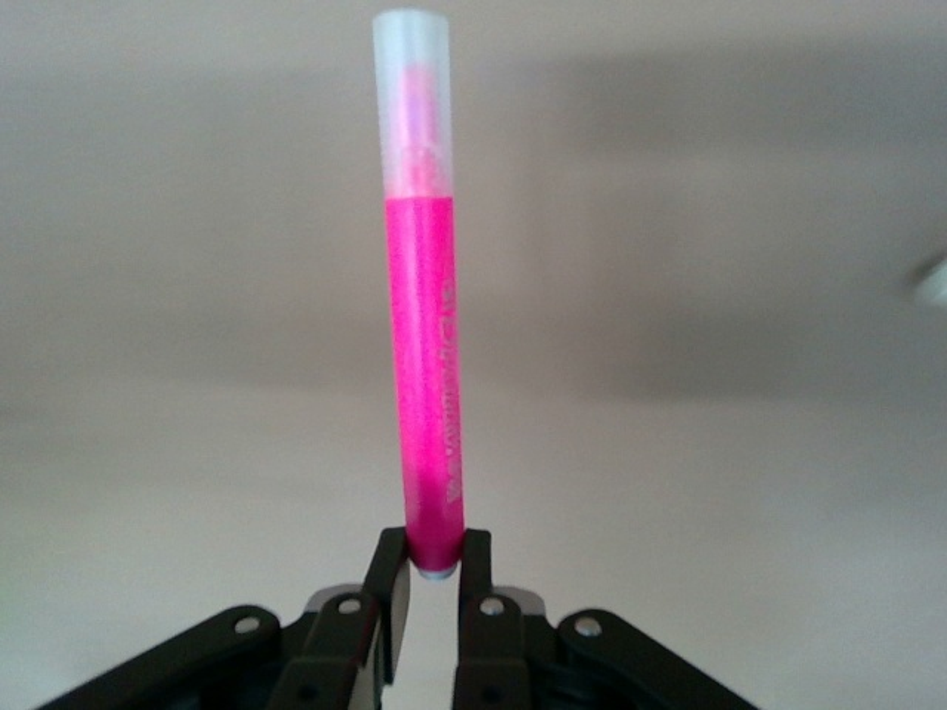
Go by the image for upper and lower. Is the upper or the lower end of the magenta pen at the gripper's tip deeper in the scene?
The lower end.
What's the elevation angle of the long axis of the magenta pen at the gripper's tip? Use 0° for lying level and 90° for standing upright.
15°.
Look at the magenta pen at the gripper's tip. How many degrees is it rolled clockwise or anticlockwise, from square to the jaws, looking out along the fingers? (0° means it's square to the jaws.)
1° anticlockwise.
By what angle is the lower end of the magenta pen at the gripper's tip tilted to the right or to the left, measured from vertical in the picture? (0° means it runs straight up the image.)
3° to the right.
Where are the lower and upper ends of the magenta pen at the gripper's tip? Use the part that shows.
441,577 and 408,9
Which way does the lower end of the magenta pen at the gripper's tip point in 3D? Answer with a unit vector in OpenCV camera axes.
[0.03, 0.96, 0.29]
